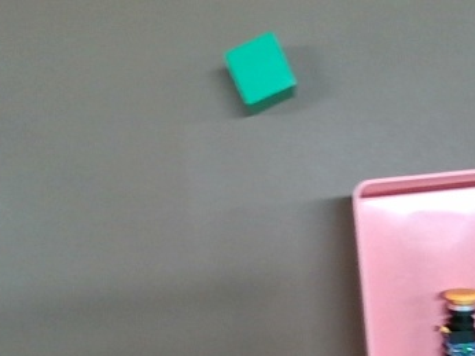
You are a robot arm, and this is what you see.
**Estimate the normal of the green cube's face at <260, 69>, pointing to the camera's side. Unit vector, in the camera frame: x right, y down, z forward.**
[-0.10, -0.05, -0.99]

